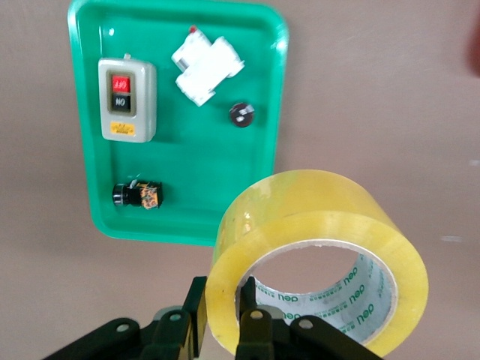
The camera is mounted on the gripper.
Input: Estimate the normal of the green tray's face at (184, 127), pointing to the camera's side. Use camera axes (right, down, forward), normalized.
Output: x=-0.04, y=0.36, z=-0.93
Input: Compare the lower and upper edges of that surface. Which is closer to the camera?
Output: upper
